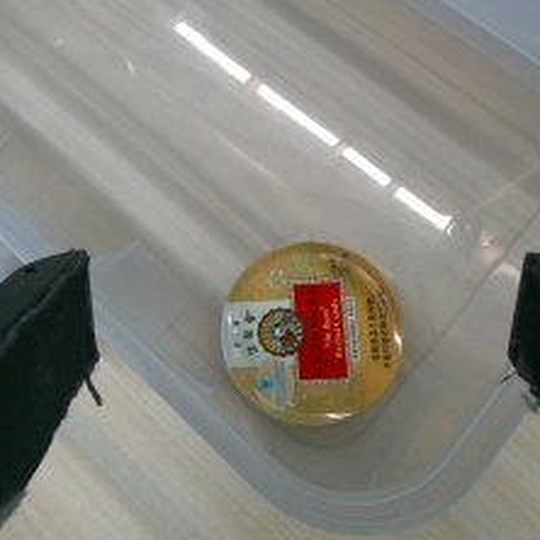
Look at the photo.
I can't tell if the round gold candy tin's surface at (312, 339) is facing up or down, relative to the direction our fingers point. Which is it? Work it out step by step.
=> Normal (right, down, forward): (0.01, -0.21, -0.98)
Fingers: (-0.03, -0.35, 0.94)
Result: Up.
